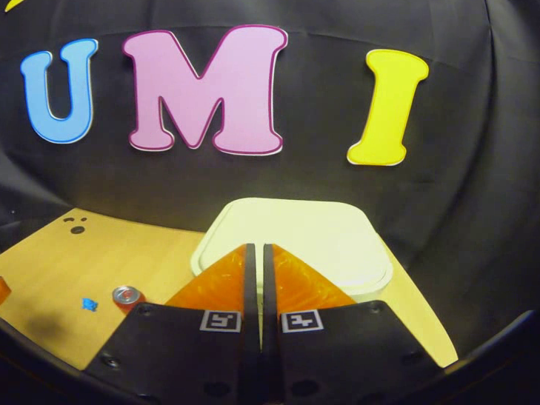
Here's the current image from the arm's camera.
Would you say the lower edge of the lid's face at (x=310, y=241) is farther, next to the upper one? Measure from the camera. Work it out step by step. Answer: Normal (right, down, forward): (0.06, -0.89, -0.46)
Result: No.
